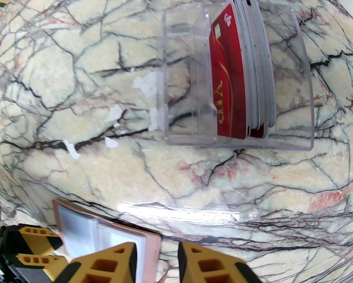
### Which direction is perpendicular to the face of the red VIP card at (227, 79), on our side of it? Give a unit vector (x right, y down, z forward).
x=-0.98, y=0.03, z=-0.21

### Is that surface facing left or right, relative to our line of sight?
Left

